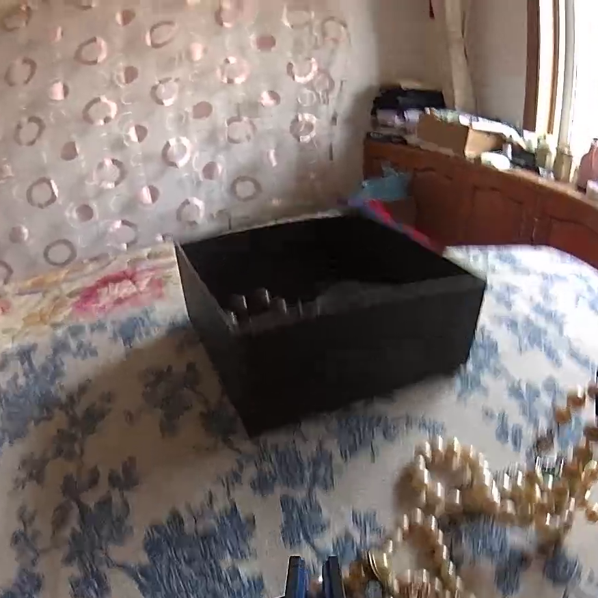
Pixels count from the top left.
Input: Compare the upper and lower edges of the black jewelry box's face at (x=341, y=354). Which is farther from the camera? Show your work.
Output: Normal (right, down, forward): x=0.40, y=0.40, z=-0.82
Result: Lower.
